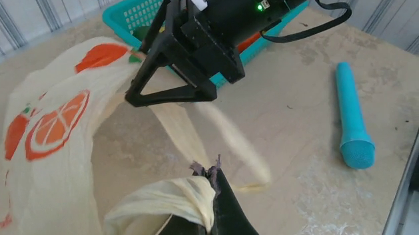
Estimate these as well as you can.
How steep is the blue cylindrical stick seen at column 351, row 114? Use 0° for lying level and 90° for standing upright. 5°
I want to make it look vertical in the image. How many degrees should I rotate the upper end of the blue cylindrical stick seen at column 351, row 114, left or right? turn it right by 11°
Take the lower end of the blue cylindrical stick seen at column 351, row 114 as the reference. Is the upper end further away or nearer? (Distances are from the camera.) further away
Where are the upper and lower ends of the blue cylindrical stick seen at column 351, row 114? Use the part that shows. column 340, row 62 and column 361, row 169
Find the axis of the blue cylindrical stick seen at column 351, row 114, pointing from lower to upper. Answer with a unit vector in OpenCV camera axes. (0.23, -0.75, 0.62)
